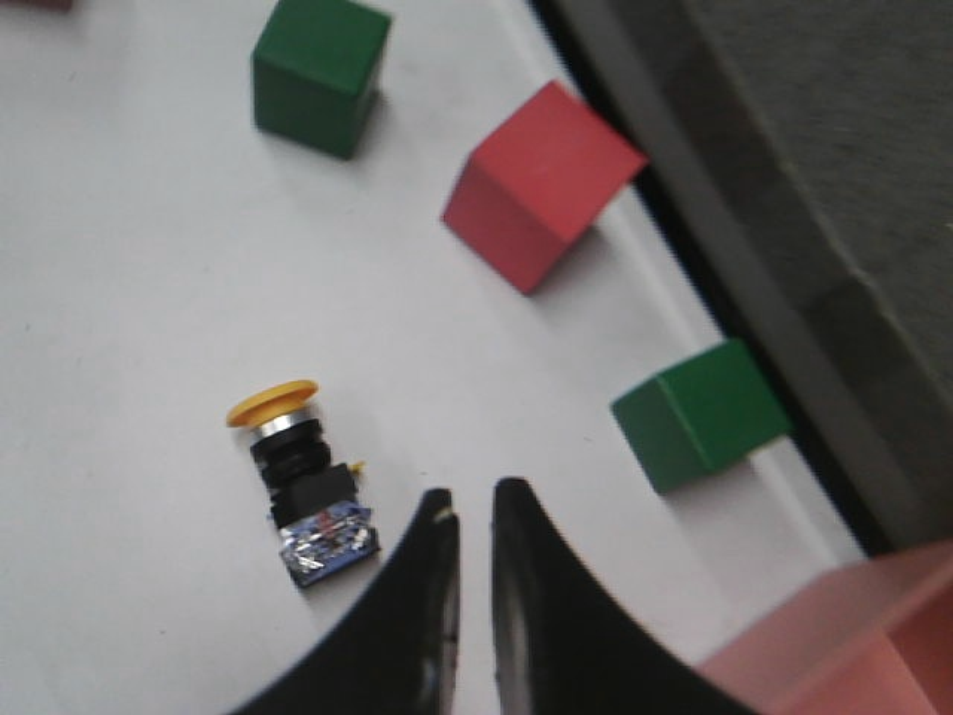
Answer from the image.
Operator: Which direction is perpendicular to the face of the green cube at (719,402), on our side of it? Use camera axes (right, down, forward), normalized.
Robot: [0.20, -0.27, -0.94]
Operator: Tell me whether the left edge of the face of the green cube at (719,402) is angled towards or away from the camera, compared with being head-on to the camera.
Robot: Towards.
